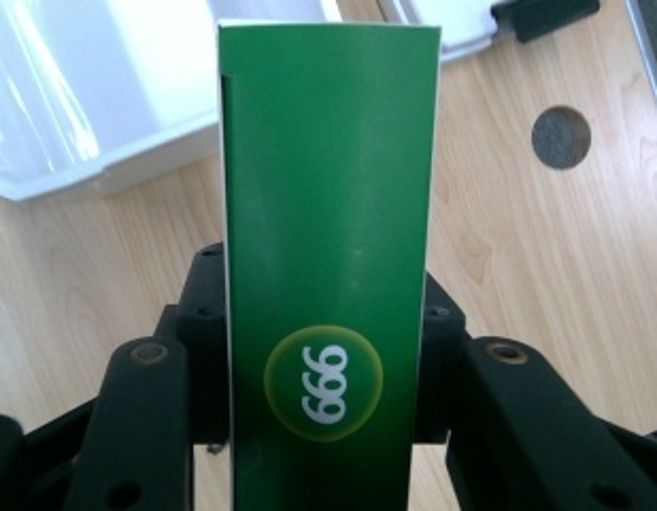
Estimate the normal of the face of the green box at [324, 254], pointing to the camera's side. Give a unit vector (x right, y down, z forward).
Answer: (0.13, 0.23, -0.96)
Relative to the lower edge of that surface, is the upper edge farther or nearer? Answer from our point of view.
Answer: nearer
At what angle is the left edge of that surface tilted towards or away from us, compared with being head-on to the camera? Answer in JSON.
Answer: {"direction": "towards", "degrees": 7}
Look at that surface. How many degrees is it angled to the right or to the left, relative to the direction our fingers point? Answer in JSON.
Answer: {"direction": "left", "degrees": 1}
